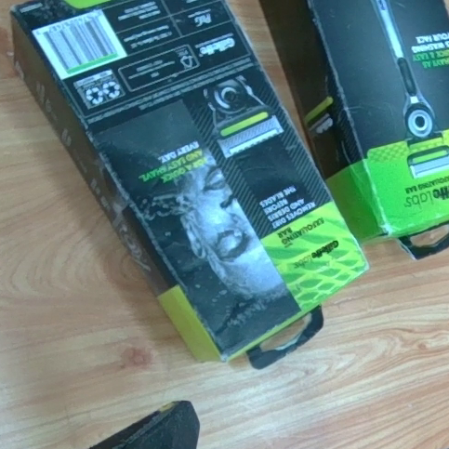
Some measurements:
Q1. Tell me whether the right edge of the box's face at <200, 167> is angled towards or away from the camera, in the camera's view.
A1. away

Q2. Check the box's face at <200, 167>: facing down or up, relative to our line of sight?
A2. up

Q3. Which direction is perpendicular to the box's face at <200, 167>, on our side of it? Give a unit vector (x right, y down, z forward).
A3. [0.28, -0.20, -0.94]

